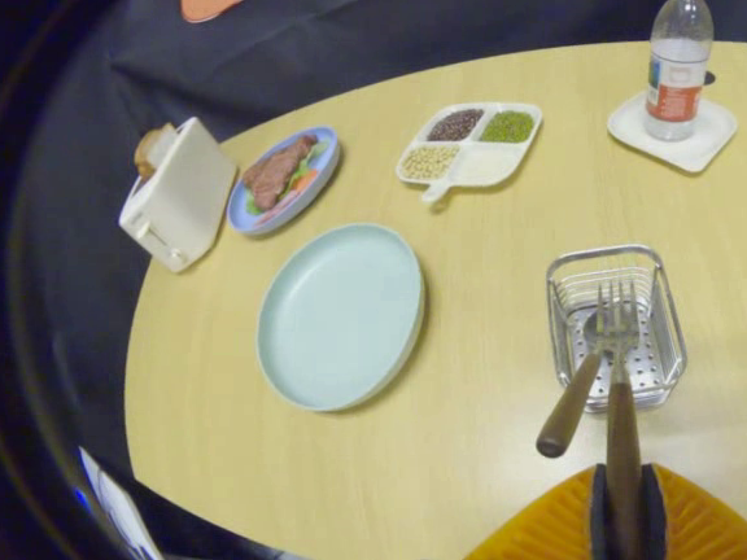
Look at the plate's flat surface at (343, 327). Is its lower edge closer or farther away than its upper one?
Closer
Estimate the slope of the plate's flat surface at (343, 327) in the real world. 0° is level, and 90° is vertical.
1 degree
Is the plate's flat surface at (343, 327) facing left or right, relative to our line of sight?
Left
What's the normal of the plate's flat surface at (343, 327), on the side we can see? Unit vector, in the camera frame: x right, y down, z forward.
x=-0.49, y=-0.47, z=-0.73
